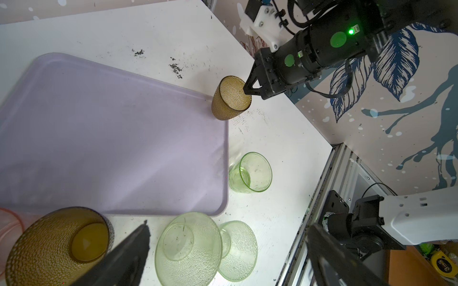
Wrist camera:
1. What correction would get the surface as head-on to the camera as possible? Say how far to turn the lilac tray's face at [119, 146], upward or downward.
turn it 22° down
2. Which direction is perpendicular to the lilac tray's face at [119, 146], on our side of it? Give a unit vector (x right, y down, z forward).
x=0.39, y=-0.38, z=-0.84
